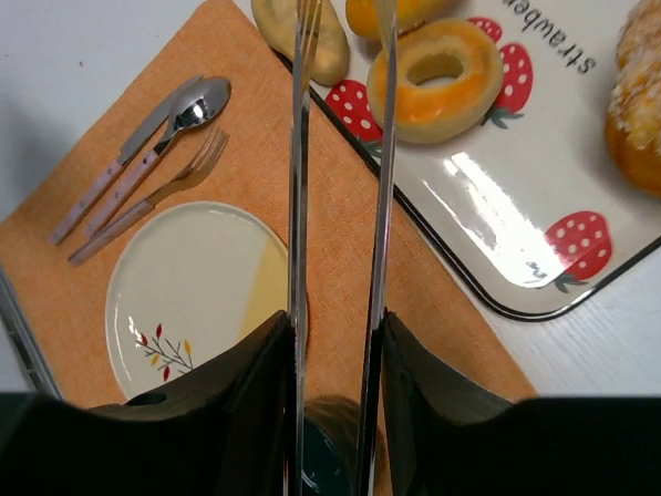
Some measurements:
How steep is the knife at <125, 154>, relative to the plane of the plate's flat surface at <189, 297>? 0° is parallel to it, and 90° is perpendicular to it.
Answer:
1°.
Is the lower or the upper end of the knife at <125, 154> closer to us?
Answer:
Upper.
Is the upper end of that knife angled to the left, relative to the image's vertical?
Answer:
No.
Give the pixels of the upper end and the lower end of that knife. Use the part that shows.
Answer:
<195, 69> and <53, 244>
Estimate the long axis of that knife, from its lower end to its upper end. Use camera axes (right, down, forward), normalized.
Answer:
[0.69, -0.71, -0.16]
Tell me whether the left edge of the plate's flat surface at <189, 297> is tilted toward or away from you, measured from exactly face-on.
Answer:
Away.
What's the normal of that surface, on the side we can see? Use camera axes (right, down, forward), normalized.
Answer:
[-0.36, -0.11, -0.93]
